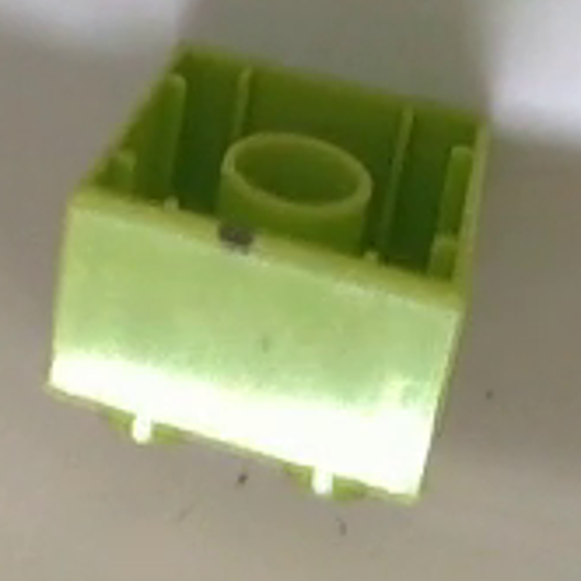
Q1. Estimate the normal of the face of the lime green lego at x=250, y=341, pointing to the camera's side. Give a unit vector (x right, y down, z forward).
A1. [-0.19, 0.52, -0.83]

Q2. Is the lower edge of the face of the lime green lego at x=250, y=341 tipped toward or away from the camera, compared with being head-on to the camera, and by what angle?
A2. 34 degrees away.

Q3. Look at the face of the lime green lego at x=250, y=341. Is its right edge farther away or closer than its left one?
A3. Closer.

